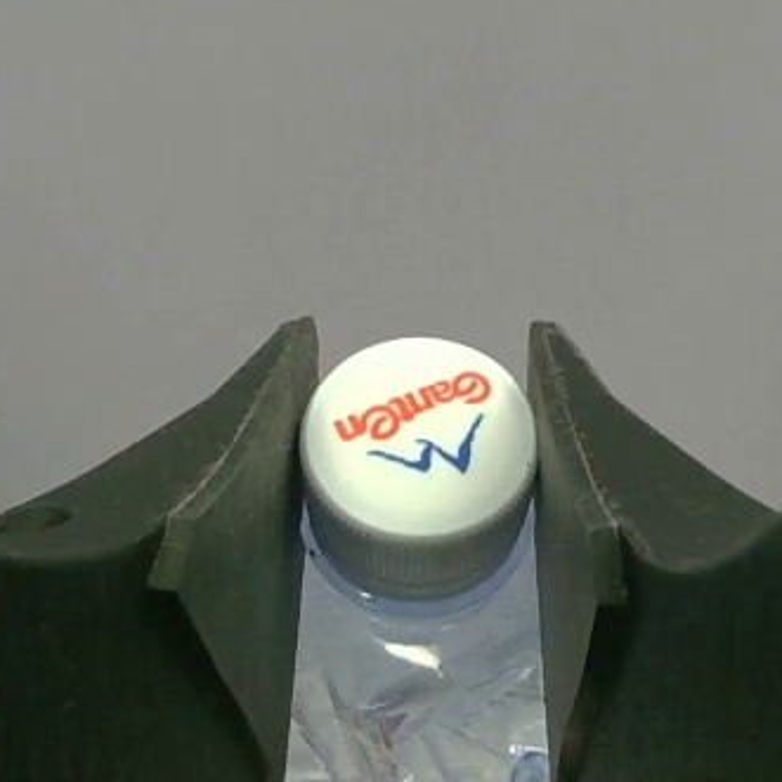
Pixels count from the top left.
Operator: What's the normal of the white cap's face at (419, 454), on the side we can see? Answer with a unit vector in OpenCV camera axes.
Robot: (-0.02, -0.51, -0.86)
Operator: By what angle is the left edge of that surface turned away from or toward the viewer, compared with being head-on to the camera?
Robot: 0 deg.
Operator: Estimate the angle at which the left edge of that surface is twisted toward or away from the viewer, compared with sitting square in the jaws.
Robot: Toward by 3 deg.
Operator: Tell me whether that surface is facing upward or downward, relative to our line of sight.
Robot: Up.
